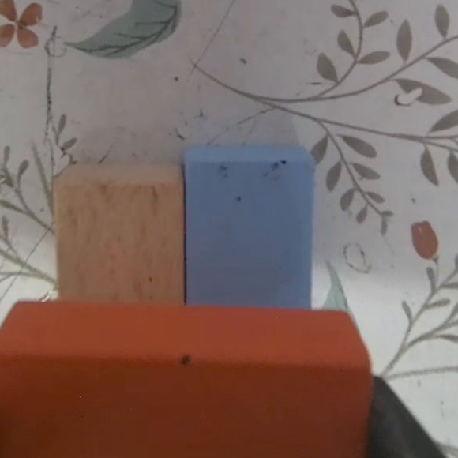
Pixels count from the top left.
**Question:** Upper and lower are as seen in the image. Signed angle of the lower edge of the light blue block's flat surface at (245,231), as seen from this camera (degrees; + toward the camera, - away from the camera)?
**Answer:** -20

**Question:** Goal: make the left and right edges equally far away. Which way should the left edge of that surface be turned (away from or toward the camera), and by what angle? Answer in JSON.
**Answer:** {"turn": "away", "degrees": 5}

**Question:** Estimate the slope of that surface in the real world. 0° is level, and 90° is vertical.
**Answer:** 1°

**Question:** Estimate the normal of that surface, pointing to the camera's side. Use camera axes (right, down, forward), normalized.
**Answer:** [0.06, 0.33, -0.94]

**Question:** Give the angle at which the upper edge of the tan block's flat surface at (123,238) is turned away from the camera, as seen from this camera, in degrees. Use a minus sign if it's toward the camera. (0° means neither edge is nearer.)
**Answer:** -21

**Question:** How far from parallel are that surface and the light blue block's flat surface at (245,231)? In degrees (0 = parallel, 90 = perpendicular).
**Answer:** 1°

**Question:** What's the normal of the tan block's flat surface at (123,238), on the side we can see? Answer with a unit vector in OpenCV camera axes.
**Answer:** [0.07, 0.34, -0.94]

